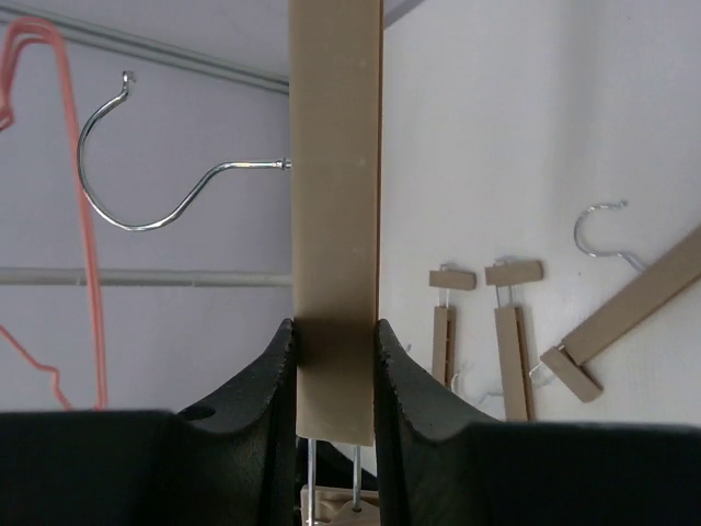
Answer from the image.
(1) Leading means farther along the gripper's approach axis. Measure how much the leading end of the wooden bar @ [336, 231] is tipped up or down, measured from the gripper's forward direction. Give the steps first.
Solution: Ends: upper [333, 0]; lower [340, 445]
Axis, lower to upper (right, down, forward): (-0.01, -0.97, -0.23)
Fingers: (0.00, -0.76, 0.65)
Result: 54 degrees up
